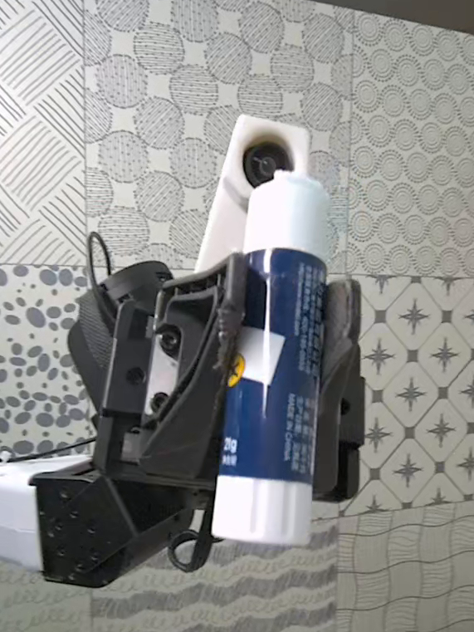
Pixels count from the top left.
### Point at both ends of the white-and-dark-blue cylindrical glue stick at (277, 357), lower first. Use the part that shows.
(264, 543) and (290, 172)

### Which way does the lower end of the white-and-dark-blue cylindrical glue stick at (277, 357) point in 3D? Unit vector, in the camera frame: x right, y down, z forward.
(-0.09, 0.94, -0.32)

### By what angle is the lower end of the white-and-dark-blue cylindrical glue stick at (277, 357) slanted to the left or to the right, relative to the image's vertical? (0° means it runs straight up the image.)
4 degrees left.

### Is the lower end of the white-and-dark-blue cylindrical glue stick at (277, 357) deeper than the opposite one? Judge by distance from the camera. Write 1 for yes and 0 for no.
0

